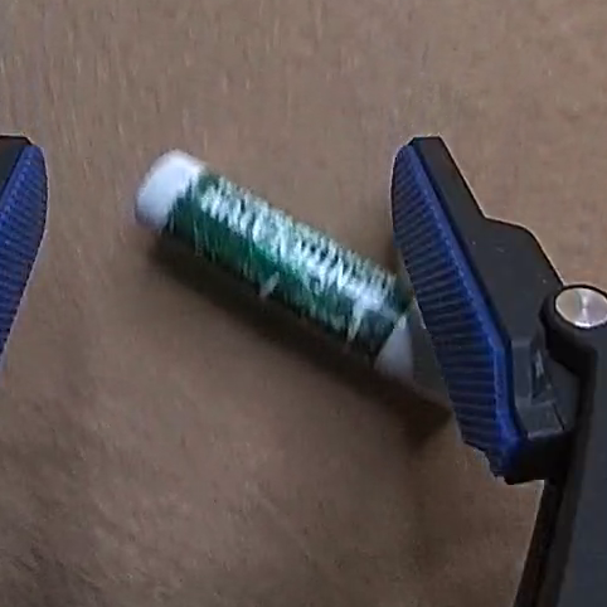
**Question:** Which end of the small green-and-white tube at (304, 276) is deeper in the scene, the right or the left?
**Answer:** the left end

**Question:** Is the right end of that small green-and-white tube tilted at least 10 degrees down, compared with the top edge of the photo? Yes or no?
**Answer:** yes

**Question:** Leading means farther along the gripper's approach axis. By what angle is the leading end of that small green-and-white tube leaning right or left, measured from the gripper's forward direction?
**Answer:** 52 degrees left

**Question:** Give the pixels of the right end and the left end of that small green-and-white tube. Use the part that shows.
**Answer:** (462, 376) and (149, 169)

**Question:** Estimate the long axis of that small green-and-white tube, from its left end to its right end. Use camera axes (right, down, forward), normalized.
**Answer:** [0.80, 0.56, -0.19]

